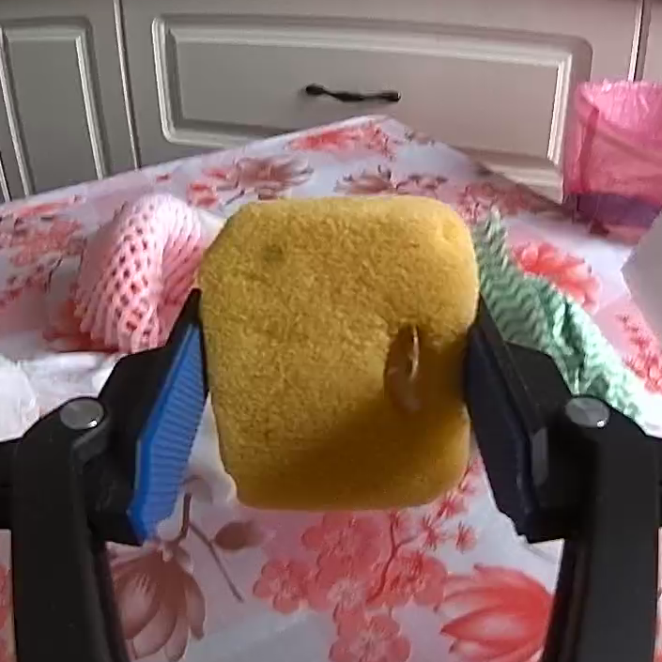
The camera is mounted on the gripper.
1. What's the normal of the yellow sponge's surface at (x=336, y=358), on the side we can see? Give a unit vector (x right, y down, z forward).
x=-0.04, y=0.30, z=-0.95
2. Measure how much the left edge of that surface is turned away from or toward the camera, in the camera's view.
2° away
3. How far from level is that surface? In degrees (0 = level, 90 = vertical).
66°
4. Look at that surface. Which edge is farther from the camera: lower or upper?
lower
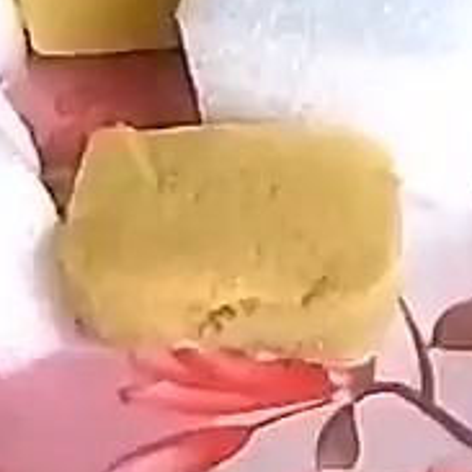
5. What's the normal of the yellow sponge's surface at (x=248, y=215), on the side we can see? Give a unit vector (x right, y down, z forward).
x=-0.07, y=-0.63, z=-0.77
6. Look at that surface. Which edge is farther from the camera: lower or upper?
upper
